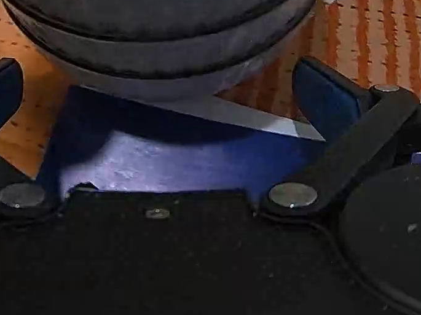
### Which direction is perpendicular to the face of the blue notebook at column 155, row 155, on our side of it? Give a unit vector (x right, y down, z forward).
x=0.05, y=-0.26, z=-0.96

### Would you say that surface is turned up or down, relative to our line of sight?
up

